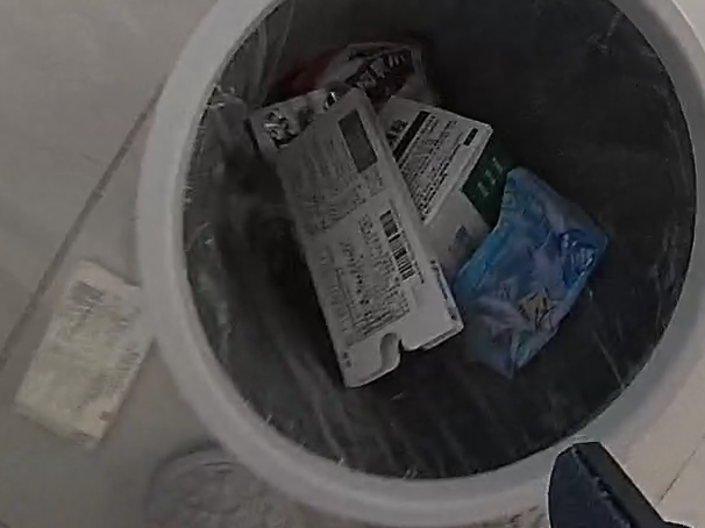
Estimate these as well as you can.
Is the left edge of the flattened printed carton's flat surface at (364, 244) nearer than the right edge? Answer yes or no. No
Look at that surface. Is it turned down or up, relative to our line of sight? Up
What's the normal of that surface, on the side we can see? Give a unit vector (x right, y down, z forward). x=-0.59, y=-0.12, z=-0.80
